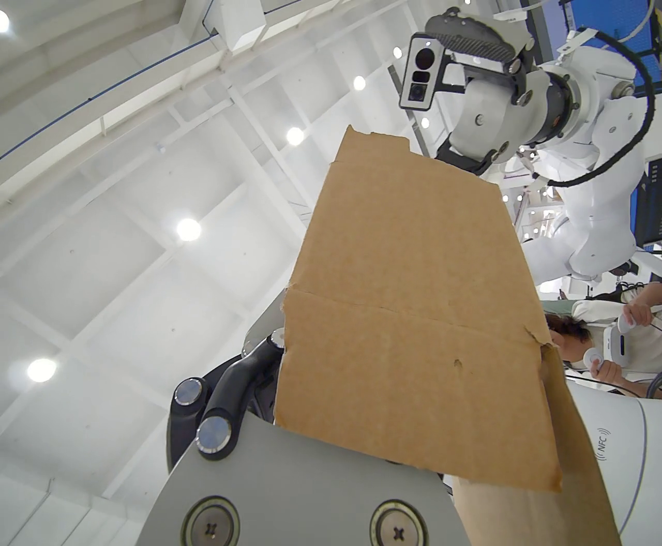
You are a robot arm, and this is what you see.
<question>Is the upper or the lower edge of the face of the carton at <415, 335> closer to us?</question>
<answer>lower</answer>
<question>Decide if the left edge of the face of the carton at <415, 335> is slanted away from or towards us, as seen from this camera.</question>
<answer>towards</answer>
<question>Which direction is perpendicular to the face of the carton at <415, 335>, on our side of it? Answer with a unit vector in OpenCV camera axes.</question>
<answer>[0.10, -0.55, -0.83]</answer>
